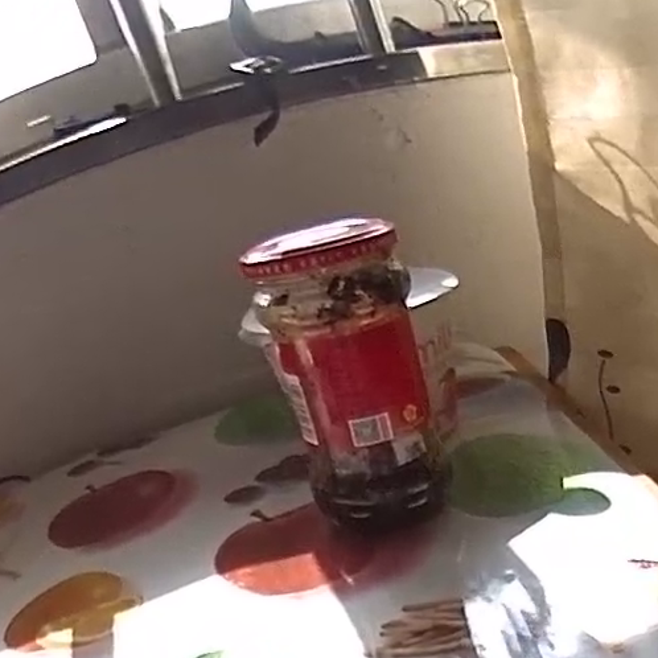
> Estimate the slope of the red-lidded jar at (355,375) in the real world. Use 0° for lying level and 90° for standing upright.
88 degrees
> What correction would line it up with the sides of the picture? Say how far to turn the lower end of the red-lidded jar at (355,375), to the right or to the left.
turn it 14 degrees left
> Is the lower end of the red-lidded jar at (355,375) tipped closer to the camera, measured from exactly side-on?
no
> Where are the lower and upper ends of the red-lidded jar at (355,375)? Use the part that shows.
(391,528) and (315,224)
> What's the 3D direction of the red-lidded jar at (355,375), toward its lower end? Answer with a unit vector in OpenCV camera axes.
x=0.23, y=0.95, z=0.23
